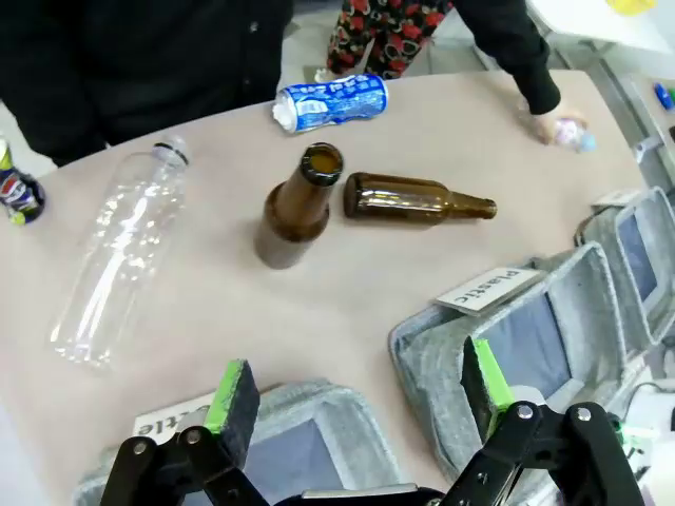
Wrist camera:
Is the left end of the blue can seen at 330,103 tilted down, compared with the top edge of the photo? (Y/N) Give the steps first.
Ends: left 273,114; right 388,94
Result: Y
